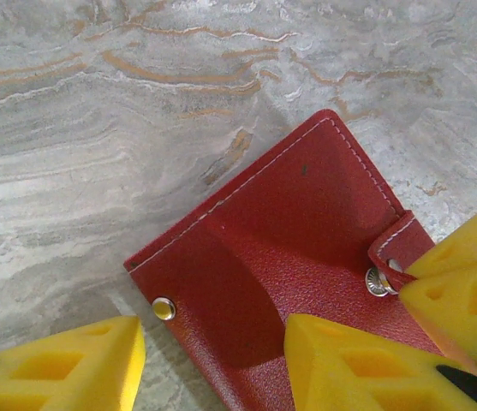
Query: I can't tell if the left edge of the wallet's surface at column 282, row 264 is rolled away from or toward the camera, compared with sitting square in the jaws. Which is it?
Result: toward
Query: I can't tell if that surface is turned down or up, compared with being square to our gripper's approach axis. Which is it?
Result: up
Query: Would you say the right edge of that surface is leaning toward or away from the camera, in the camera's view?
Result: away
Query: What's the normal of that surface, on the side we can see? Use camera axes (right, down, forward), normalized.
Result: x=0.29, y=-0.10, z=-0.95
